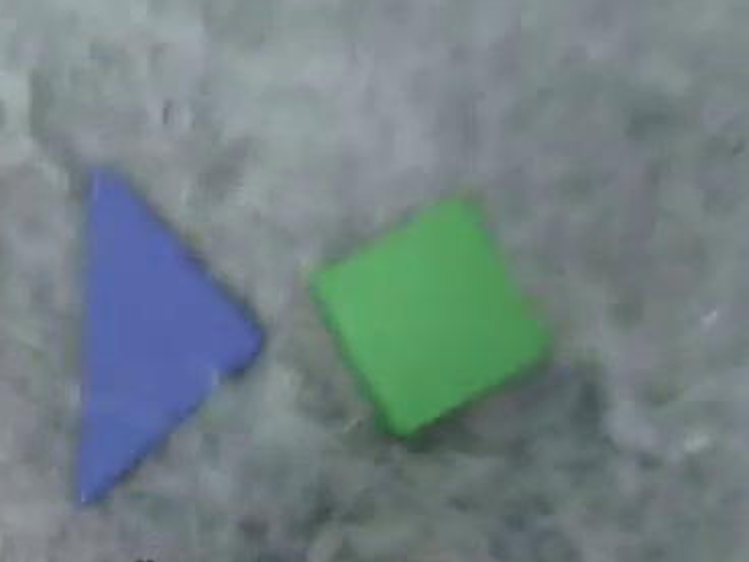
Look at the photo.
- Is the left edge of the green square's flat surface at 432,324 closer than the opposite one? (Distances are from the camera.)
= yep
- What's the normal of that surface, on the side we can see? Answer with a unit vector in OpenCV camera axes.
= [0.23, -0.21, -0.95]
